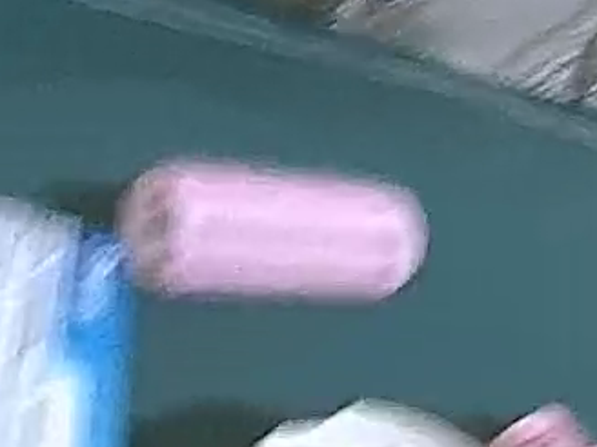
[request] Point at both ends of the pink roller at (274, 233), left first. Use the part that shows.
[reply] (121, 227) and (426, 245)
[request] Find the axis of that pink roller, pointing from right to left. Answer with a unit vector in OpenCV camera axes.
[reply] x=-0.79, y=-0.04, z=-0.61
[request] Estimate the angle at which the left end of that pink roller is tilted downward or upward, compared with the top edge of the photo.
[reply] up by 3°
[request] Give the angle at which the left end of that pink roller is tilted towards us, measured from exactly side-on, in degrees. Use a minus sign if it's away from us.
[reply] 37
